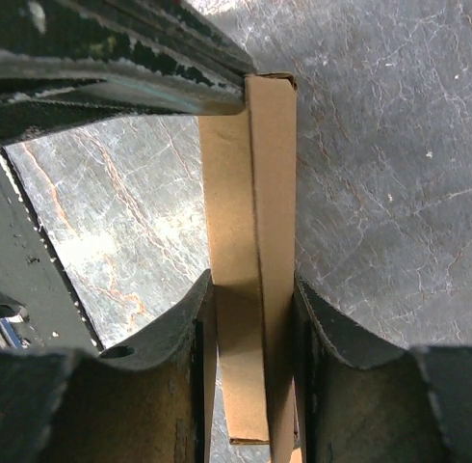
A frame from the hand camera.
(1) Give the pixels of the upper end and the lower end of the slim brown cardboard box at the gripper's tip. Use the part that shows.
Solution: (251,73) and (255,462)
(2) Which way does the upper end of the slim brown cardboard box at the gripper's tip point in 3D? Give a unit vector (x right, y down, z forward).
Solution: (-0.03, -0.92, -0.39)
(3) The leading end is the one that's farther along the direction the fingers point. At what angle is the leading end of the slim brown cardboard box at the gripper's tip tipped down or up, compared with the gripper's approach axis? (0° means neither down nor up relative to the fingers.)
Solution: 63° up
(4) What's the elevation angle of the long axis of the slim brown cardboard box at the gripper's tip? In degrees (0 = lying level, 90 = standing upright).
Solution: 2°
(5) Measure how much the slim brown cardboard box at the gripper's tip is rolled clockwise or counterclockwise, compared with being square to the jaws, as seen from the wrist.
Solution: 0°
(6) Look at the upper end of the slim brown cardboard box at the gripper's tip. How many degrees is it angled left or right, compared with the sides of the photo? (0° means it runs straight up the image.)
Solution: 1° left
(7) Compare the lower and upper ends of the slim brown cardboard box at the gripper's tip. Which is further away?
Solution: the lower end
